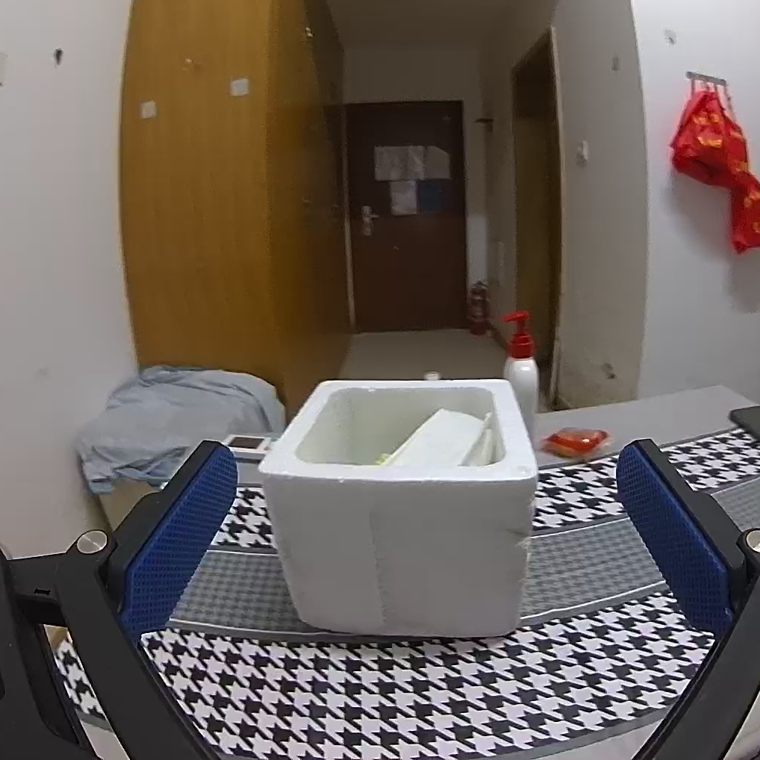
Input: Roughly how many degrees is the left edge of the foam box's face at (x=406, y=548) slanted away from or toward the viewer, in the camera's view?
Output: 6° away from the viewer.
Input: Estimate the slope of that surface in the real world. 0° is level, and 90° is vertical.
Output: 90°.
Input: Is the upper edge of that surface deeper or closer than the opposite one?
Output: Closer.
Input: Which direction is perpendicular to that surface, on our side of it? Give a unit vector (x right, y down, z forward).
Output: (-0.13, 0.35, -0.93)
